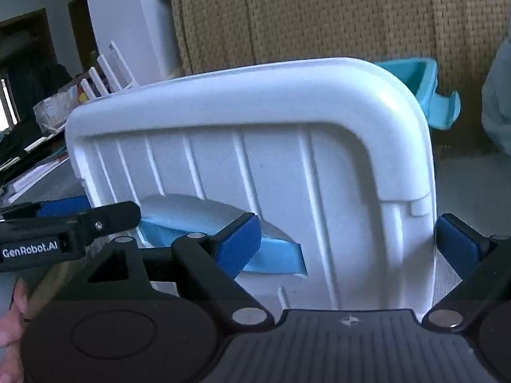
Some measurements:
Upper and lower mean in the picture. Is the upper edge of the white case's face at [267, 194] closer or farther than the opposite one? Closer.
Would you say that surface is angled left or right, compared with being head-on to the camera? Left.
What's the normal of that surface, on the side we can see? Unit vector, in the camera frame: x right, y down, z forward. (-0.47, 0.45, -0.76)
